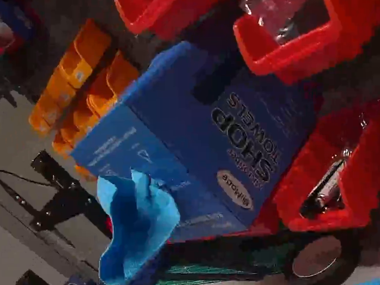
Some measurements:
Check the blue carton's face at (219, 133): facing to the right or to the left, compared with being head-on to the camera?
Right

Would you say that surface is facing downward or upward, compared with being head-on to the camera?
Up

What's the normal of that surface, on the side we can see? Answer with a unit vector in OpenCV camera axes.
x=0.52, y=-0.25, z=-0.82

